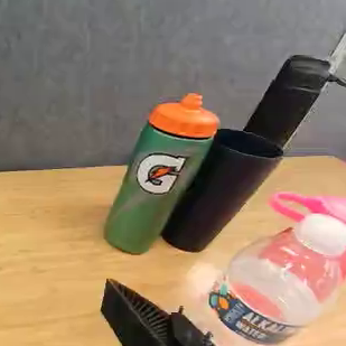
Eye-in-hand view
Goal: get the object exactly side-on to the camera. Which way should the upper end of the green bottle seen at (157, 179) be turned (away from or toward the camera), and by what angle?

Turn it 25° away from the camera.

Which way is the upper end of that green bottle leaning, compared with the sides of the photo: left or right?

Right.

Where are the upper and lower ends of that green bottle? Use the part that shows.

(197, 94) and (122, 250)

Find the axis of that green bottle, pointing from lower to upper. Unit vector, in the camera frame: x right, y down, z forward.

x=0.35, y=-0.86, z=-0.37

